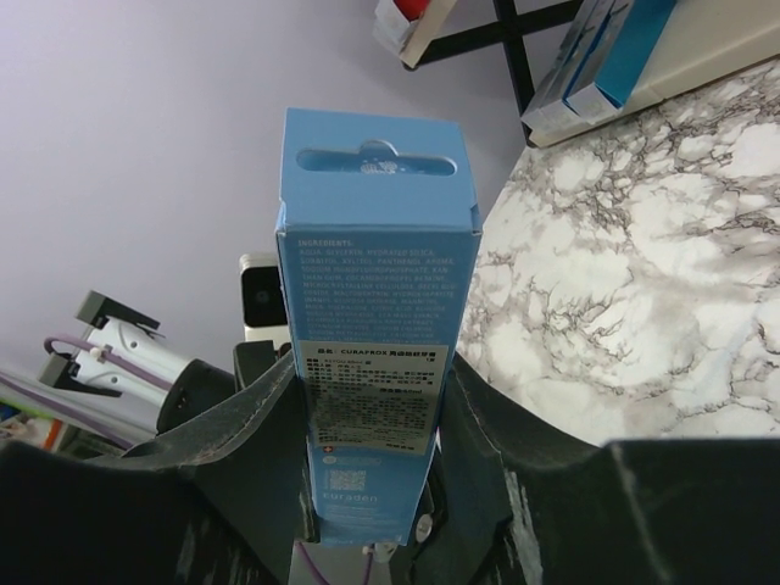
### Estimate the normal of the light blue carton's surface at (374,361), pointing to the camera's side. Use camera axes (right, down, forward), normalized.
[0.00, 0.69, -0.72]

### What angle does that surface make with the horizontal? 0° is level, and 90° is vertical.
81 deg

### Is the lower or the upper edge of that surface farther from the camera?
lower

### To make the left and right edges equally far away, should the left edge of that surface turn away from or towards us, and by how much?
turn it 2 deg towards us

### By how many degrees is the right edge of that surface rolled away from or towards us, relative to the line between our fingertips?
0 deg

